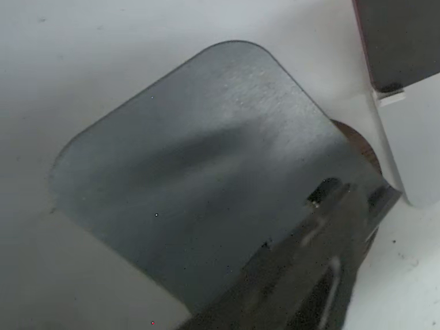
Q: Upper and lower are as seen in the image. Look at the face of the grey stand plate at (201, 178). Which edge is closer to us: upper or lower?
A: upper
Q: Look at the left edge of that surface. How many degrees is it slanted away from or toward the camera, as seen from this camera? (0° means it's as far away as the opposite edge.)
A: 3 degrees toward
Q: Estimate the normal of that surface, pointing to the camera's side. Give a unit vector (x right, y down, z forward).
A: x=0.07, y=0.15, z=-0.99
